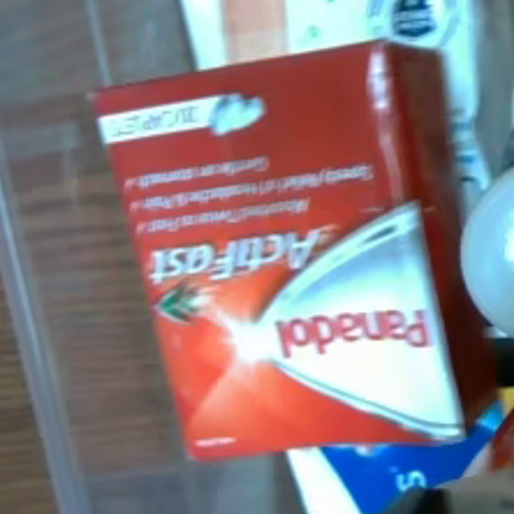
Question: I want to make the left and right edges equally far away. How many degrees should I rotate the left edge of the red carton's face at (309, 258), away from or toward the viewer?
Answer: turn it toward the viewer by 29 degrees

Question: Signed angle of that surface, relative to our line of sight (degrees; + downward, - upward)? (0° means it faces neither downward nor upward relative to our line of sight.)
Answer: 16

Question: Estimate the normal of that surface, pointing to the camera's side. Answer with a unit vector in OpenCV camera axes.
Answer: x=-0.52, y=0.24, z=-0.82

